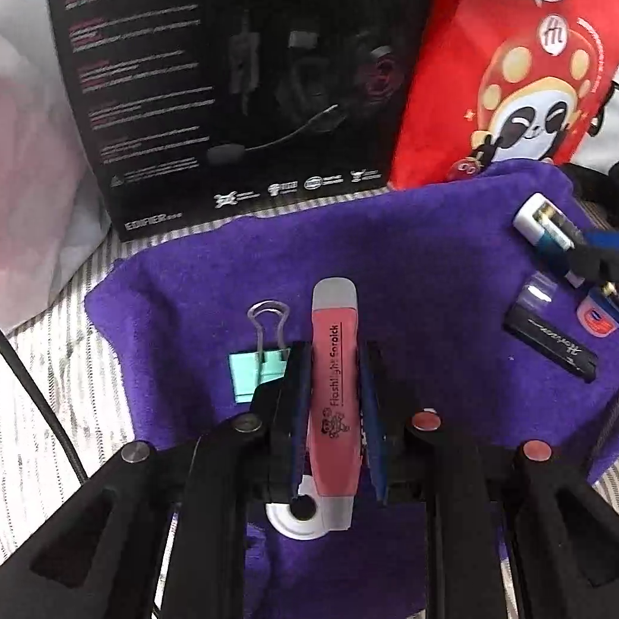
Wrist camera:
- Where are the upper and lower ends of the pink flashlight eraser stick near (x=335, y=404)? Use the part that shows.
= (x=332, y=277) and (x=337, y=529)
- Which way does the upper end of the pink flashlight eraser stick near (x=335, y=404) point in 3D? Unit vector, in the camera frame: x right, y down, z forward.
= x=0.00, y=-0.95, z=0.31
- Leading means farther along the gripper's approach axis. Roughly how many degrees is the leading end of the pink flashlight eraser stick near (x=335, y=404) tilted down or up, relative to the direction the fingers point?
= Up by 48 degrees
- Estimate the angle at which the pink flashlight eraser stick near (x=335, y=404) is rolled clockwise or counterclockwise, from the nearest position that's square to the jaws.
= Counterclockwise by 1 degree
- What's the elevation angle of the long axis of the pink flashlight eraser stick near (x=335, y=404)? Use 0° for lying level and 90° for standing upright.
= 11 degrees
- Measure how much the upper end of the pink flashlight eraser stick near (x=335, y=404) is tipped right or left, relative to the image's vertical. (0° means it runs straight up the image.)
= Left by 1 degree
